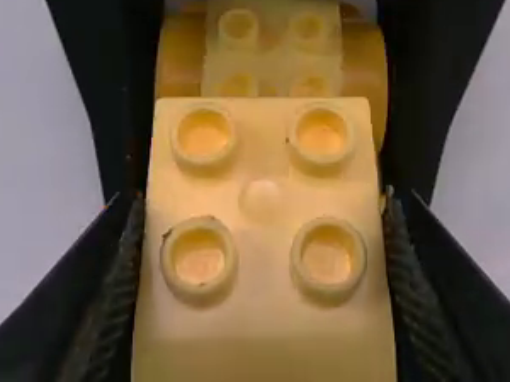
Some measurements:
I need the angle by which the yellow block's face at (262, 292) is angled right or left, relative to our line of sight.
2 degrees right
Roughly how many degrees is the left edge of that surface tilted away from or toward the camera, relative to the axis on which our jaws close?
2 degrees toward
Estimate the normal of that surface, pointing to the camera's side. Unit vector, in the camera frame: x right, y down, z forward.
x=0.02, y=-0.25, z=-0.97
